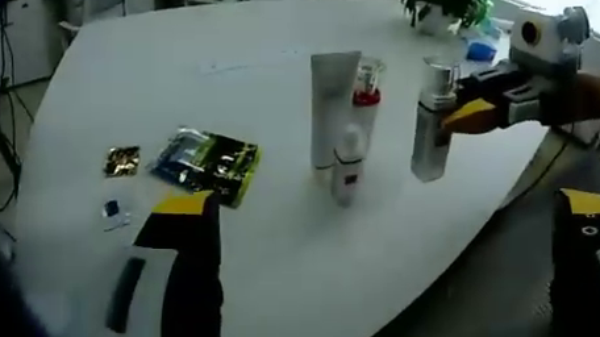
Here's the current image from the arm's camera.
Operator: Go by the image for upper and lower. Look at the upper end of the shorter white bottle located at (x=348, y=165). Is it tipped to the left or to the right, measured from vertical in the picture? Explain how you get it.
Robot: Ends: upper (x=355, y=124); lower (x=341, y=205)
Result: Right
